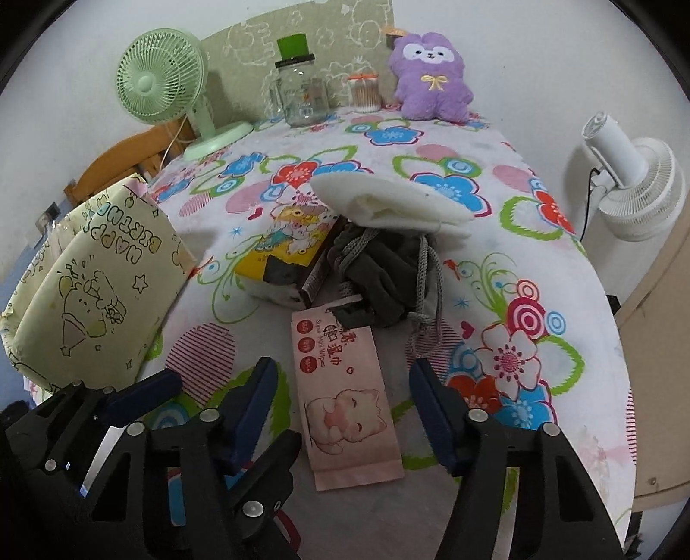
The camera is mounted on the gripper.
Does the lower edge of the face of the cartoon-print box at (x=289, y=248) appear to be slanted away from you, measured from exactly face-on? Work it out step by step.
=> Normal (right, down, forward): [0.03, -0.61, -0.80]
Result: Nope
